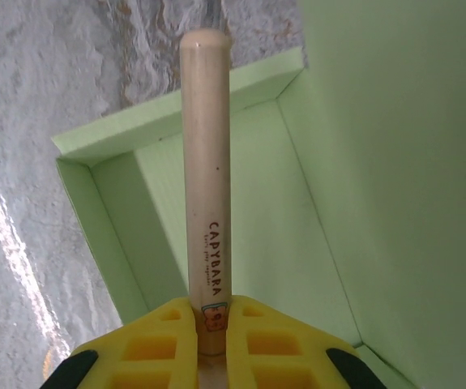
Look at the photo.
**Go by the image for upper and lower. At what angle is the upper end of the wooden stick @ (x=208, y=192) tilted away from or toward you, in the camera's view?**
Toward me by 20 deg.

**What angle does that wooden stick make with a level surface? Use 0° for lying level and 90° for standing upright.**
12 deg.

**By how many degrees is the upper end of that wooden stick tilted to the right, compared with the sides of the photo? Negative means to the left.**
-1

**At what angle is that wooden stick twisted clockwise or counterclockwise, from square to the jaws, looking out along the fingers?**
0 deg.

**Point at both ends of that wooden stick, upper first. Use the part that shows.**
(x=204, y=28) and (x=212, y=355)

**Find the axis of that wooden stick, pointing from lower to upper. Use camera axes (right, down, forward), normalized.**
(0.00, -0.96, -0.28)

